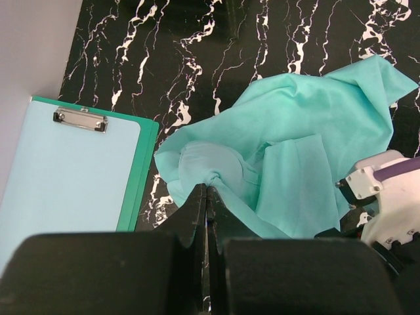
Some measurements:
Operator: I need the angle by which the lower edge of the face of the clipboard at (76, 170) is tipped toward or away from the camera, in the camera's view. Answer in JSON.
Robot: {"direction": "toward", "degrees": 2}
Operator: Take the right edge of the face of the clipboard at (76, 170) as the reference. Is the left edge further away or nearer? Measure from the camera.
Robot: further away
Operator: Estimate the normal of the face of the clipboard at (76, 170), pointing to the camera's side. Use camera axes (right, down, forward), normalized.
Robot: (-0.13, -0.08, -0.99)
